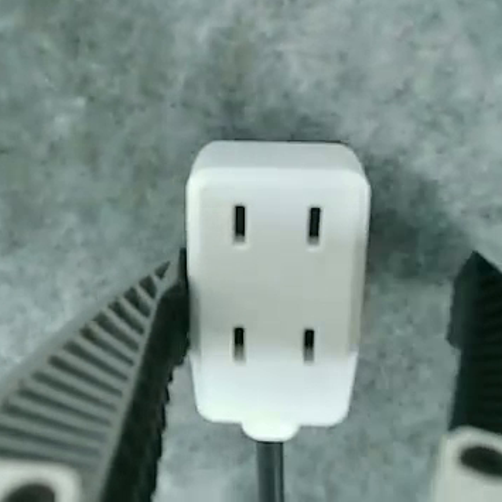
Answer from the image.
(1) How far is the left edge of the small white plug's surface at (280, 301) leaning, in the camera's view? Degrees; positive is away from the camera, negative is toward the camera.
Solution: 4
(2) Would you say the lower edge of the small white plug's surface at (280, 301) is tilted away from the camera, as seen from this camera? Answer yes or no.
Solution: yes
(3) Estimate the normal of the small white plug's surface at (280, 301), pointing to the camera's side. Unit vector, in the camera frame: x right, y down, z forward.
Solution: x=-0.10, y=0.43, z=-0.90
